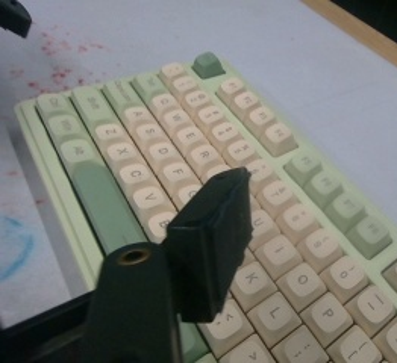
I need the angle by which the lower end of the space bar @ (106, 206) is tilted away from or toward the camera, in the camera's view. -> Toward by 41 deg
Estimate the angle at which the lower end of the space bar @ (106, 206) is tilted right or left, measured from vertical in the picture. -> Right by 26 deg
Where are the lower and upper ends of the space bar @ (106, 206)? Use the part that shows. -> (126, 248) and (84, 162)
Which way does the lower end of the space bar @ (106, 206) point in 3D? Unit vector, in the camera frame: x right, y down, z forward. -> x=0.44, y=0.66, z=-0.61
